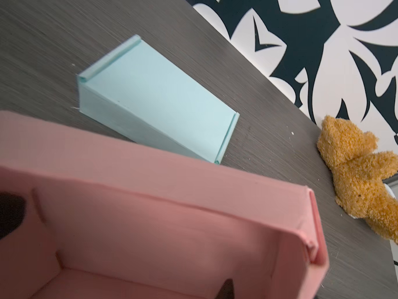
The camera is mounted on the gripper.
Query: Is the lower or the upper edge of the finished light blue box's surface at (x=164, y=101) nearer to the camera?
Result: lower
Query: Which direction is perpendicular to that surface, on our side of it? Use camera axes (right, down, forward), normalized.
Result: (0.35, -0.49, -0.79)
